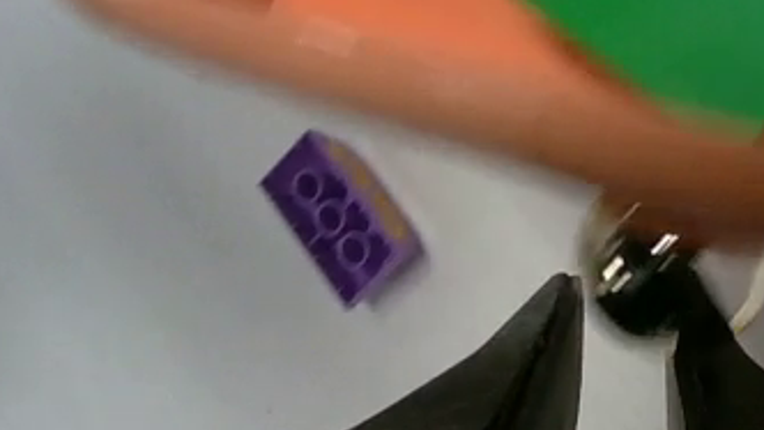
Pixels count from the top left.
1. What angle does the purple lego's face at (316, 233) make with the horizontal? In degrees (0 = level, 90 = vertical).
1 degree.
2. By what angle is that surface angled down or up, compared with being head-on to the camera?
2 degrees up.
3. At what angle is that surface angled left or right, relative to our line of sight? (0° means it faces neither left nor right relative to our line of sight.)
38 degrees left.
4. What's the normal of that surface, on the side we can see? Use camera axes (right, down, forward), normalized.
(-0.57, -0.04, -0.82)
